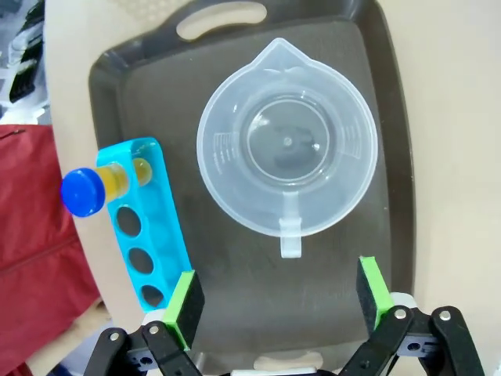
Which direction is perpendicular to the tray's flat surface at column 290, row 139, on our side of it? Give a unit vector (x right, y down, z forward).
[-0.14, 0.21, -0.97]
